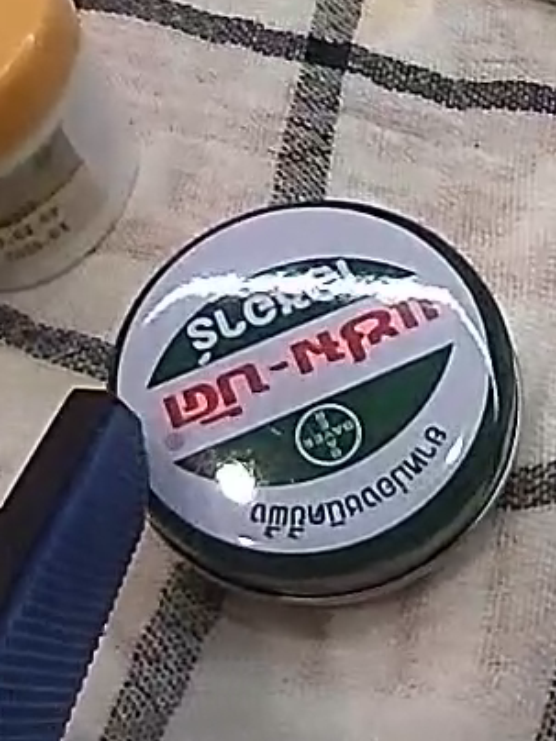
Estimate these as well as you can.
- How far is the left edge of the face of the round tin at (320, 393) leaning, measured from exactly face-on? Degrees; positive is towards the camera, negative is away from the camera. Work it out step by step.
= Normal (right, down, forward): (-0.18, -0.39, -0.90)
Result: -9
